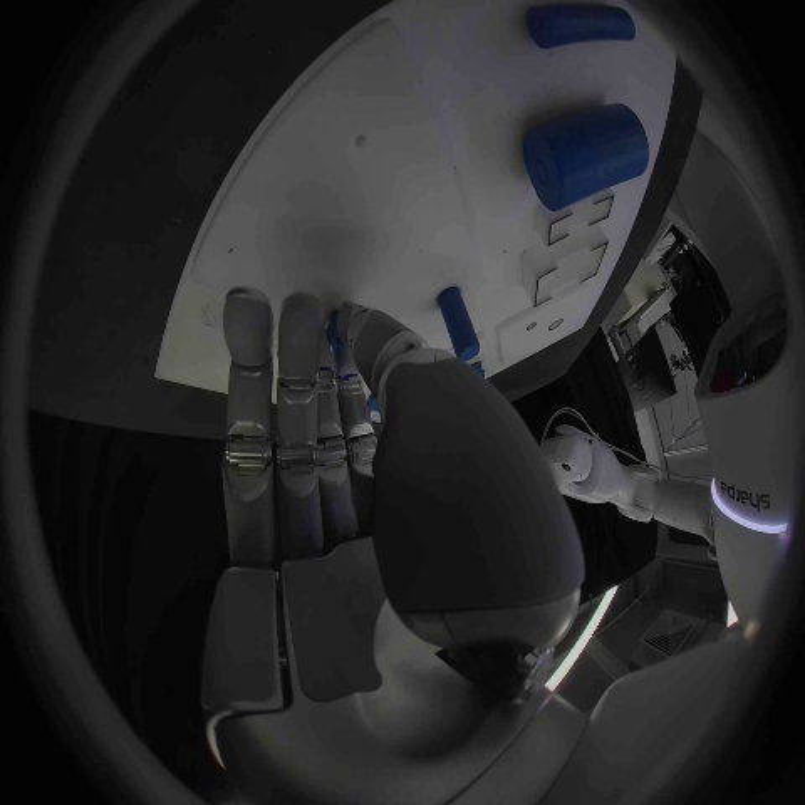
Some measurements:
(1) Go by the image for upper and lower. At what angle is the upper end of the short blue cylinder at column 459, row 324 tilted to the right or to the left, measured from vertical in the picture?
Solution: left by 20°
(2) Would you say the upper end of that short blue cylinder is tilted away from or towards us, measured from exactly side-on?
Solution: away
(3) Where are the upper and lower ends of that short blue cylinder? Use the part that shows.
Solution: column 446, row 290 and column 471, row 359
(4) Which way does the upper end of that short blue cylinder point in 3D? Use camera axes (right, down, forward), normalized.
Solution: [-0.30, -0.92, 0.24]
